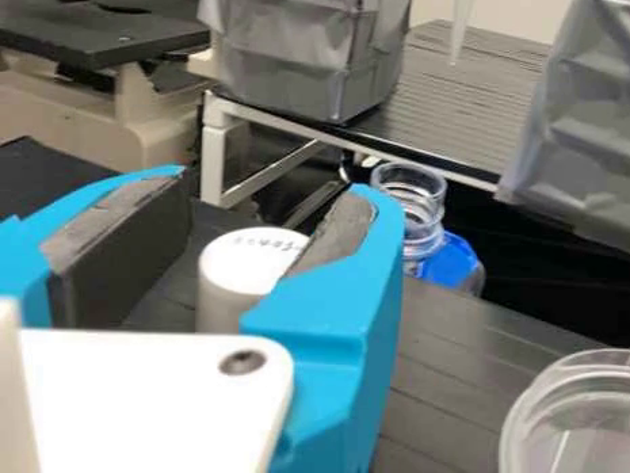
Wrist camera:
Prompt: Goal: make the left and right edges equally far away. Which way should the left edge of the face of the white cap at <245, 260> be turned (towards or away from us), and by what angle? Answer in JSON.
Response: {"turn": "away", "degrees": 4}

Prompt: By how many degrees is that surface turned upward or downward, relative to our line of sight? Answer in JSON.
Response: {"direction": "up", "degrees": 54}

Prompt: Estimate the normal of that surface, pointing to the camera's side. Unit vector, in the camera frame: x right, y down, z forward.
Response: x=0.09, y=-0.83, z=-0.55

